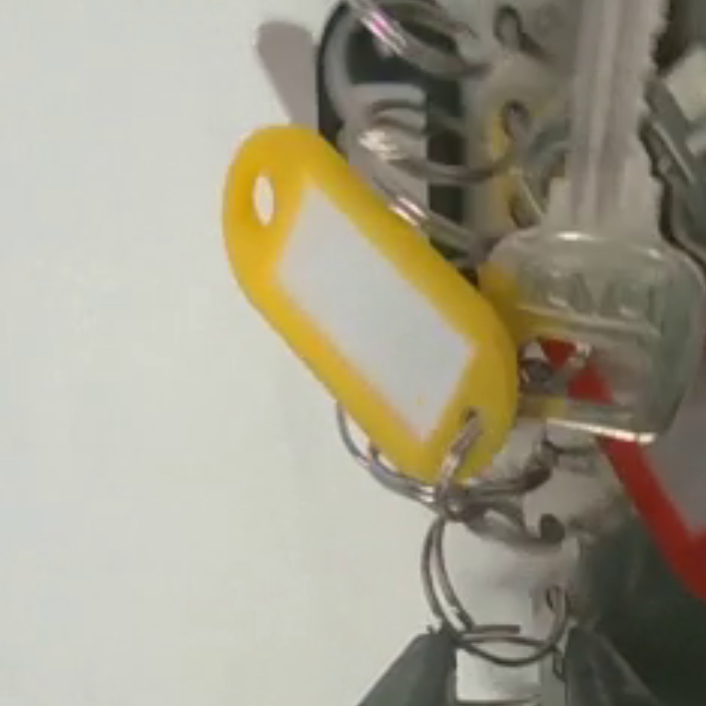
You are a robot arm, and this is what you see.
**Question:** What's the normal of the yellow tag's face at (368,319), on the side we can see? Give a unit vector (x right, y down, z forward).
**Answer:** x=-0.72, y=0.12, z=-0.68

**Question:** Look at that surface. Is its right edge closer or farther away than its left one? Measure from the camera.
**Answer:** Closer.

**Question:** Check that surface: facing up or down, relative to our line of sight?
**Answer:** Down.

